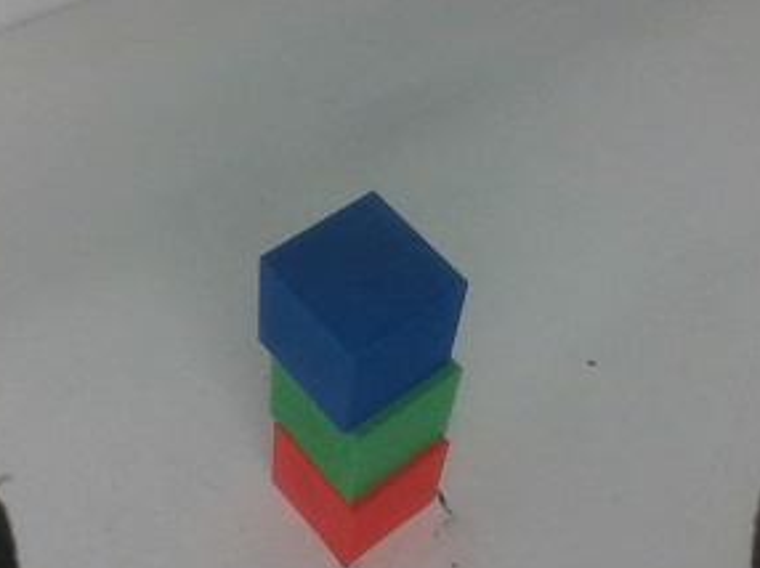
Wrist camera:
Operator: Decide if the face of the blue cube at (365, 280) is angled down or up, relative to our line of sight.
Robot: up
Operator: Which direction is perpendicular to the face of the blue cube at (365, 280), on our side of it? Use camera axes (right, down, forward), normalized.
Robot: x=0.05, y=-0.56, z=-0.83
